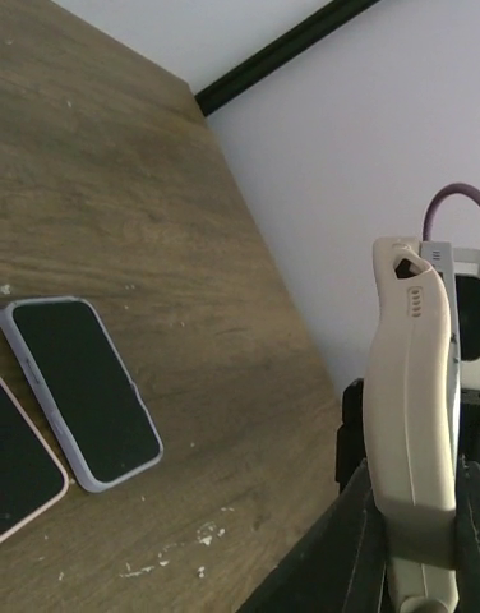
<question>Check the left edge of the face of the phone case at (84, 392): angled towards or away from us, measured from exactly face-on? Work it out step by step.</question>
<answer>Normal (right, down, forward): x=0.75, y=-0.45, z=-0.48
Result: towards</answer>
